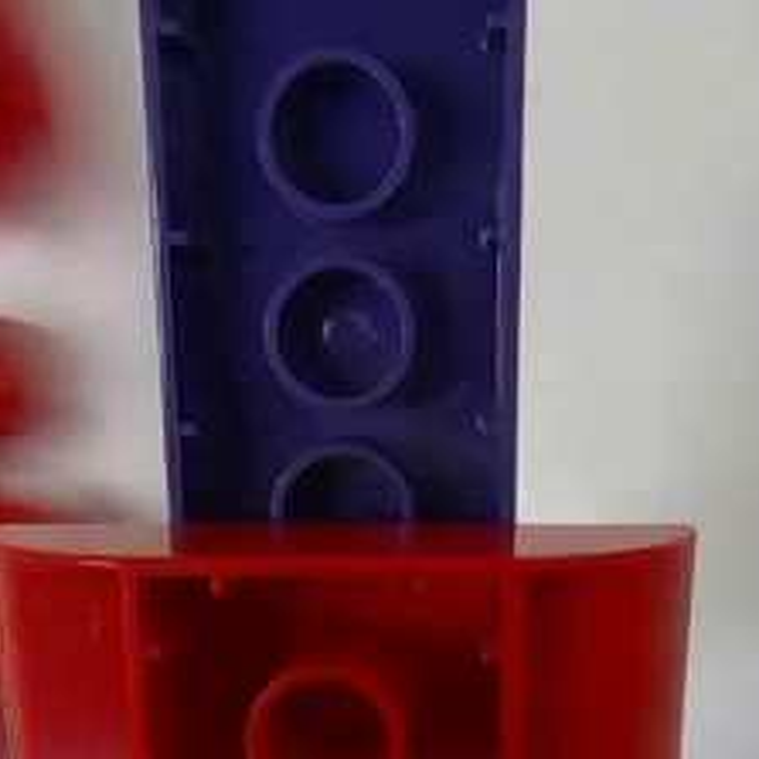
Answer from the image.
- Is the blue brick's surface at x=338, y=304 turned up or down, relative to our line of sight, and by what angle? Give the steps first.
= Normal (right, down, forward): (-0.14, 0.07, -0.99)
Result: Down by 1 deg.
